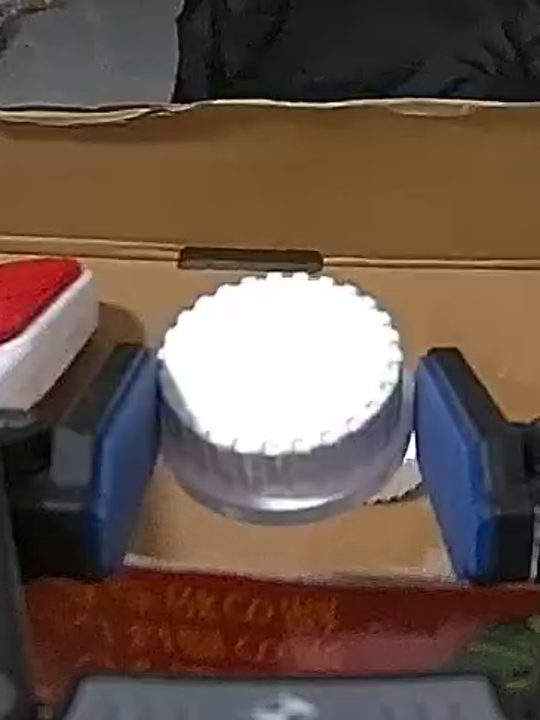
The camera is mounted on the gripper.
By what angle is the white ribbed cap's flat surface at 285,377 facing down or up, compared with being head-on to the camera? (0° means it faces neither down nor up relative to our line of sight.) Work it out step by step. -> Normal (right, down, forward): [-0.01, -0.68, -0.73]
Result: 42° up
